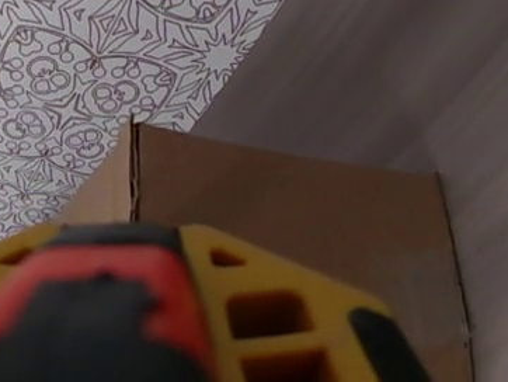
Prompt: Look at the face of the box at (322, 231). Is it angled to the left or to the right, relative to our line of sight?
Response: right

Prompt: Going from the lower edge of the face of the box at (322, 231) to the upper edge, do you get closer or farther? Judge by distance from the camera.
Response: farther

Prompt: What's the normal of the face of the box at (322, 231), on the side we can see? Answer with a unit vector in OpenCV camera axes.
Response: (0.54, -0.35, -0.76)

